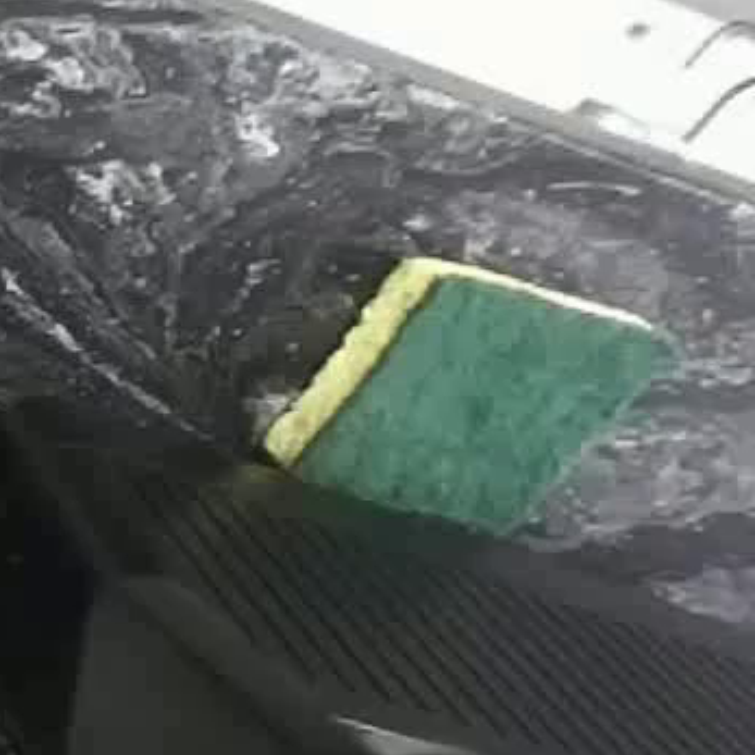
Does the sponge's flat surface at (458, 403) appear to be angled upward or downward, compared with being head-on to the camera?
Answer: Down
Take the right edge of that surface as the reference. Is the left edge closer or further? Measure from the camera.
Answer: Closer
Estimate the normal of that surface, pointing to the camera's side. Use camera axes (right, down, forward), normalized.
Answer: (0.48, 0.52, -0.70)
